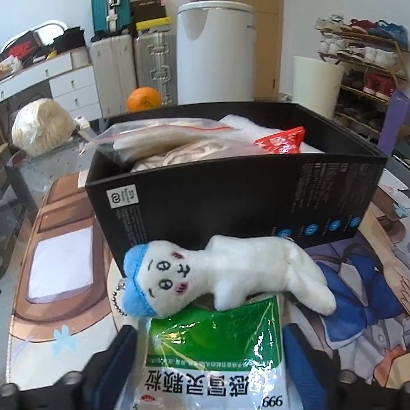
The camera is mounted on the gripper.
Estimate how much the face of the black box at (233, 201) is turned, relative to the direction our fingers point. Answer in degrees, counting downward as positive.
34
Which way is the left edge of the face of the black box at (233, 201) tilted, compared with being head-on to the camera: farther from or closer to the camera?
closer to the camera
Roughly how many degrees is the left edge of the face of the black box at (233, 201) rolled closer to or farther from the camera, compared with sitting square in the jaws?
16 degrees closer to the camera
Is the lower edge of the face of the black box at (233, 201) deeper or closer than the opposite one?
deeper
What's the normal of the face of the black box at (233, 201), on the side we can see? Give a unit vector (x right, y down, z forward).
[0.25, 0.57, -0.78]
